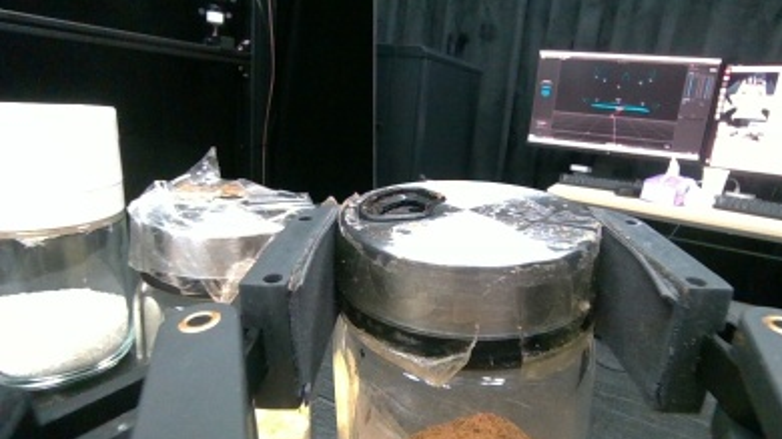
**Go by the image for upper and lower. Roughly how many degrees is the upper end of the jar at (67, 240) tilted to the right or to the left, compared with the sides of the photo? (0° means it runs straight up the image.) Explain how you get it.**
Ends: upper (66, 102); lower (68, 383)
Result: 0 degrees

